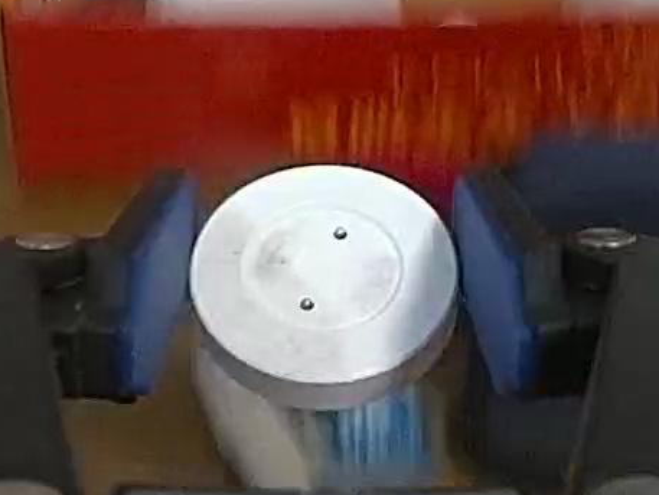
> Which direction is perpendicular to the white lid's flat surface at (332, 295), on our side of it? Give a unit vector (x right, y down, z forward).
x=-0.10, y=-0.50, z=-0.86
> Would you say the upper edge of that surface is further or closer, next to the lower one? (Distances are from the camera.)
further
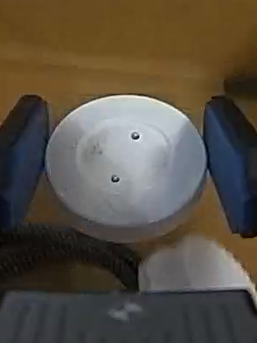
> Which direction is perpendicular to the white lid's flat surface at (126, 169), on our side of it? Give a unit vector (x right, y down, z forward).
x=-0.09, y=-0.26, z=-0.96
